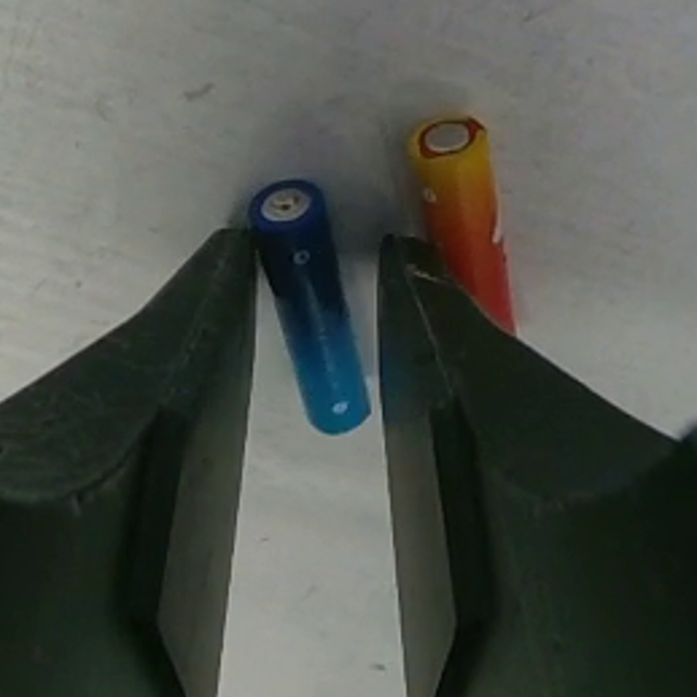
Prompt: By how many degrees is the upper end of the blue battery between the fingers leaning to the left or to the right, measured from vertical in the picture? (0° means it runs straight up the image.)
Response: 15° to the left.

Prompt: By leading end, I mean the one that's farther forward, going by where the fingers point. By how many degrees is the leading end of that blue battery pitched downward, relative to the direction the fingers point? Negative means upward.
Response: -74

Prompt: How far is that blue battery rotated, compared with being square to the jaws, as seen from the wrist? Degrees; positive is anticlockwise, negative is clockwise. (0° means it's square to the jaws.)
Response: 11

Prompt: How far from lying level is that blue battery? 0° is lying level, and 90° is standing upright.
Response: 3°.

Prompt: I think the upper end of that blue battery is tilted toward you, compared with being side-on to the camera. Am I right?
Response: Yes.

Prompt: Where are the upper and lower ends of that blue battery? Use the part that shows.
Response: 278,182 and 345,431

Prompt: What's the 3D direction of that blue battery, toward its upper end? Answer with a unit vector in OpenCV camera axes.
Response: [-0.17, -0.68, -0.71]

